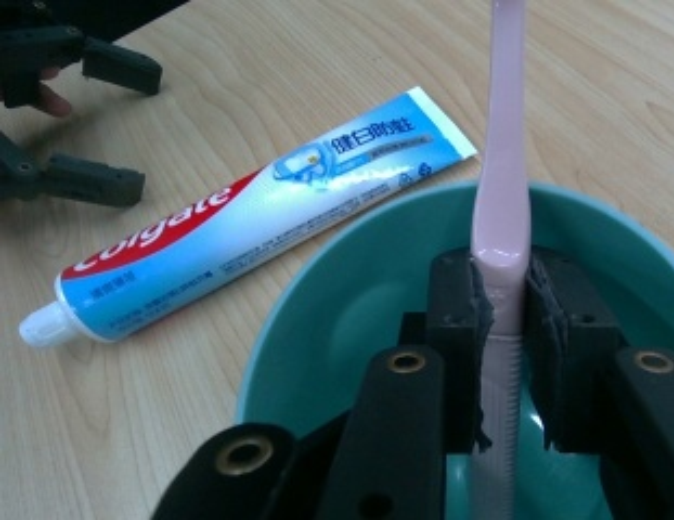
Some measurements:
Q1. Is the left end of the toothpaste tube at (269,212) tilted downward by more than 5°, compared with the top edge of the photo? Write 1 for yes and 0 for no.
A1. 1

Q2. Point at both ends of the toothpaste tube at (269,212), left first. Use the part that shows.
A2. (28,344) and (456,111)

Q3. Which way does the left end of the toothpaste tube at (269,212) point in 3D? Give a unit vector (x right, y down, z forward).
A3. (-0.85, 0.52, -0.03)

